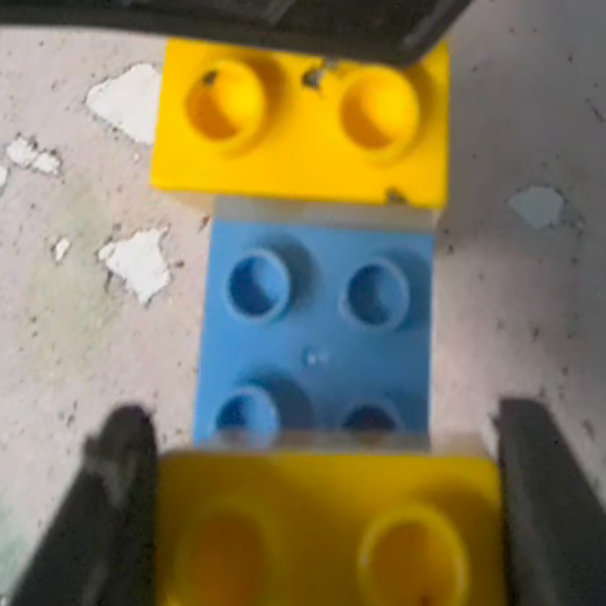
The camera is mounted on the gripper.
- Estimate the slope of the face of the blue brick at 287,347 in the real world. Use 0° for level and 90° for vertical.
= 6°
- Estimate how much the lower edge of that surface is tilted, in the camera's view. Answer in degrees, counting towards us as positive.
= 6
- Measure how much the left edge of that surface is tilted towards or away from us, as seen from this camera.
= Away by 3°
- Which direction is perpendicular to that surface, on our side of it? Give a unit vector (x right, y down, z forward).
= (-0.04, -0.13, -0.99)
